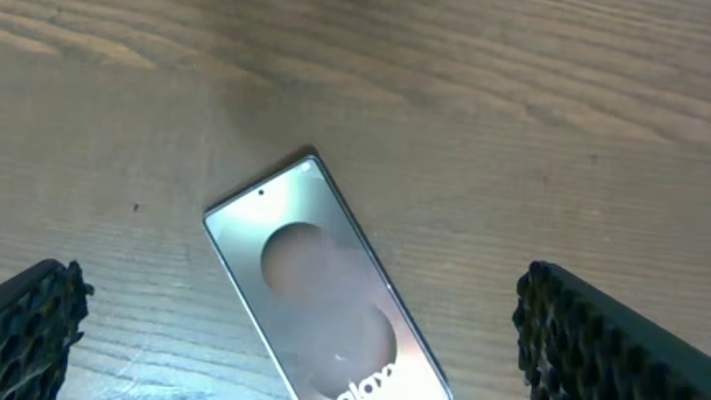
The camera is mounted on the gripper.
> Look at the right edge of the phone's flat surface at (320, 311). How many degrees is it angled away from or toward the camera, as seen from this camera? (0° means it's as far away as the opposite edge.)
8° away from the camera
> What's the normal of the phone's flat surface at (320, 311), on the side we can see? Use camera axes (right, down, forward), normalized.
(0.21, -0.03, -0.98)
